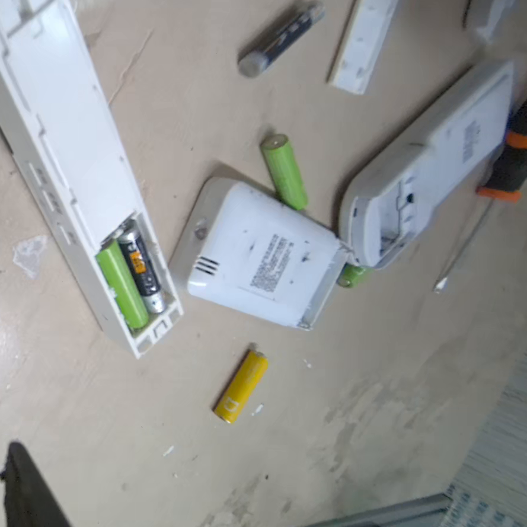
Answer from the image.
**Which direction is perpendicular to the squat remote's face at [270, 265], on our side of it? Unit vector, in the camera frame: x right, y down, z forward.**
[0.82, 0.31, -0.48]

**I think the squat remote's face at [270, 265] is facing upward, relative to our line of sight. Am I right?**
no

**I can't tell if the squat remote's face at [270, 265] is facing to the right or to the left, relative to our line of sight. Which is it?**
to the right

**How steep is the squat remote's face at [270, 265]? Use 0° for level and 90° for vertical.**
2 deg

